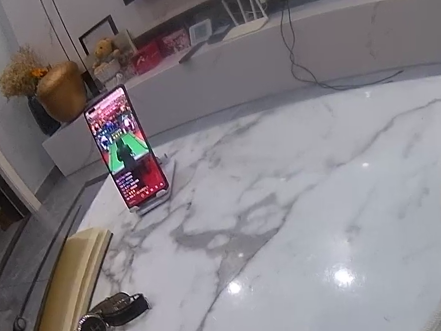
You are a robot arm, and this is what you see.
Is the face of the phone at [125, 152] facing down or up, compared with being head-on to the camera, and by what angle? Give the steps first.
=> Normal (right, down, forward): x=-0.14, y=0.24, z=-0.96
Result: 13° down
